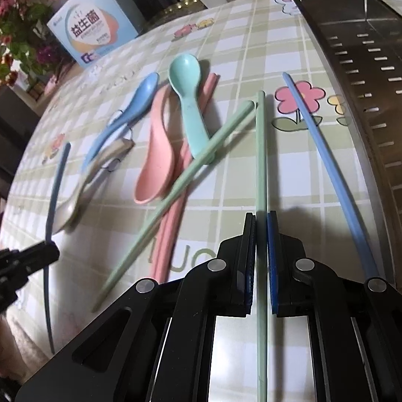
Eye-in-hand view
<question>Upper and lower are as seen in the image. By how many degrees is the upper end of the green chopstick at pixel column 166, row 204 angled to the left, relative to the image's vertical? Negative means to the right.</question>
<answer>-37</answer>
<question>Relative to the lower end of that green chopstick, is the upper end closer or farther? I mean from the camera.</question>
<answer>Closer.</answer>
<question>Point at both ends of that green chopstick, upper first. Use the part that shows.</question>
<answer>column 252, row 100 and column 93, row 312</answer>
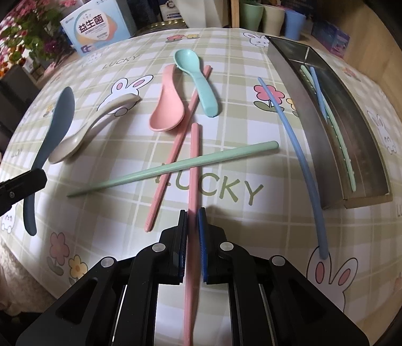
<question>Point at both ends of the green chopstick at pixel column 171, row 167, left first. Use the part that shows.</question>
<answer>column 67, row 195 and column 278, row 143</answer>
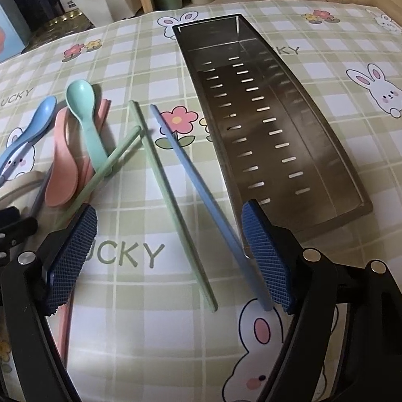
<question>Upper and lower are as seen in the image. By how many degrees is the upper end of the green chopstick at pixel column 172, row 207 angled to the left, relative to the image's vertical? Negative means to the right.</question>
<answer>21</answer>
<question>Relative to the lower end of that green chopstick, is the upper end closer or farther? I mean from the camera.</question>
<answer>Farther.</answer>
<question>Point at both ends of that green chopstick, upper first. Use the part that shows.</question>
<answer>column 132, row 100 and column 215, row 311</answer>
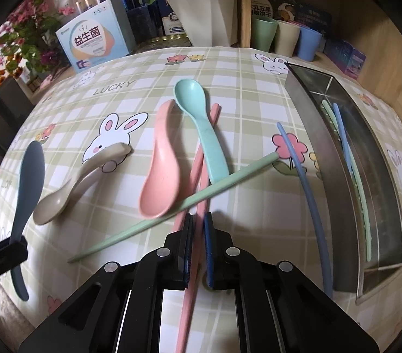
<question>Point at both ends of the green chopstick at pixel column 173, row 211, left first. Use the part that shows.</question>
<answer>column 67, row 261 and column 278, row 154</answer>
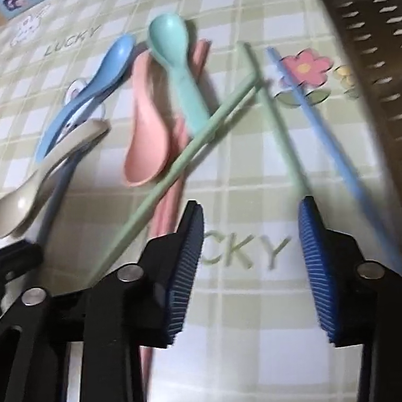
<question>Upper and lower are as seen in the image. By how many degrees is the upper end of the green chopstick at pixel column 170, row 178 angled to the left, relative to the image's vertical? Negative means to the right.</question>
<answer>-38</answer>
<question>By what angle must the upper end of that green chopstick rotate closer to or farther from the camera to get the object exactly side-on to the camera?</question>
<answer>0 deg.</answer>
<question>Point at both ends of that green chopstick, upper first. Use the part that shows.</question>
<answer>column 255, row 72 and column 88, row 284</answer>
